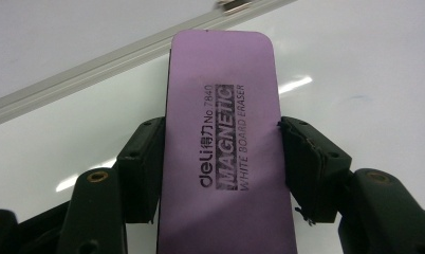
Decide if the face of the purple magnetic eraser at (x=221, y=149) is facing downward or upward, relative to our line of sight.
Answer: Up
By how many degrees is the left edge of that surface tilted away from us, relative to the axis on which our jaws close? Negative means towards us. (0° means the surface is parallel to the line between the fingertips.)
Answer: -1
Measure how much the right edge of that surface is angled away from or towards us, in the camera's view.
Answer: Away by 7°
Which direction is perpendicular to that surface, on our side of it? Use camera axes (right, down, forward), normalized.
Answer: (0.07, -0.35, -0.93)
